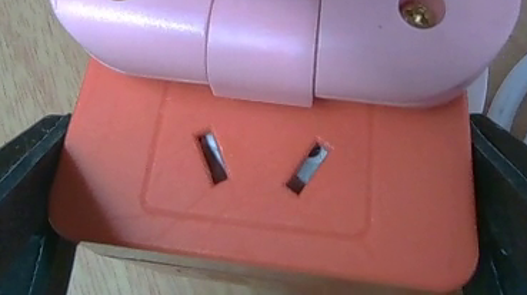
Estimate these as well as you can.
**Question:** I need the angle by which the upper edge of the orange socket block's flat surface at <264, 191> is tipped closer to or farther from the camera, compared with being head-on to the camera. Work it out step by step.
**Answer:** Normal (right, down, forward): (-0.09, -0.12, -0.99)
Result: farther by 3 deg

